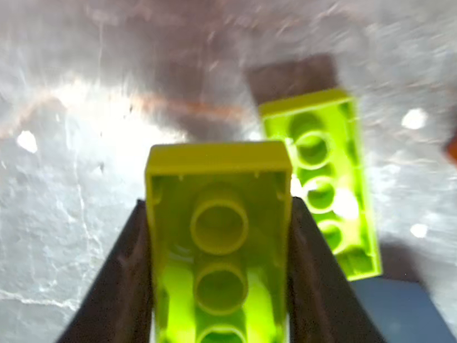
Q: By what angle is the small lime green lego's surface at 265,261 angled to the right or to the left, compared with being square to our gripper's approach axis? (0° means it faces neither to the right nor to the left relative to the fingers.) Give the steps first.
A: Normal (right, down, forward): x=0.01, y=0.46, z=-0.89
Fingers: x=-0.03, y=-0.75, z=0.66
Result: 1 deg left
